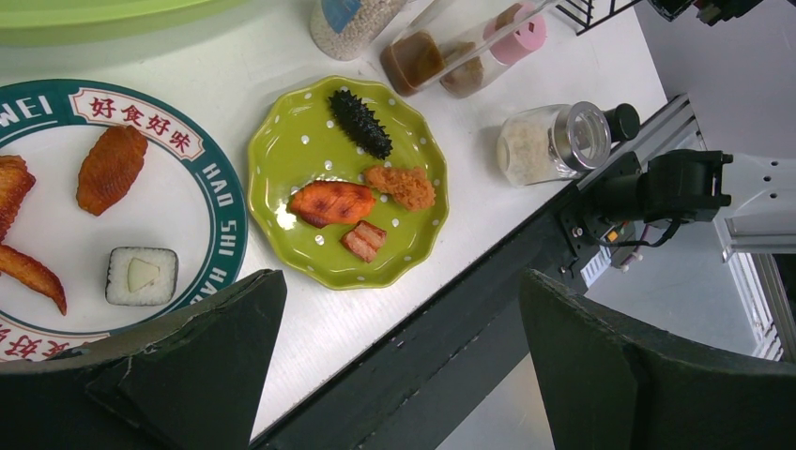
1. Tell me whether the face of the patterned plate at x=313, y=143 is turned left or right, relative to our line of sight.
Right.
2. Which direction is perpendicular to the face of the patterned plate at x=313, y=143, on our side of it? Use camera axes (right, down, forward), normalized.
[0.47, -0.06, -0.88]
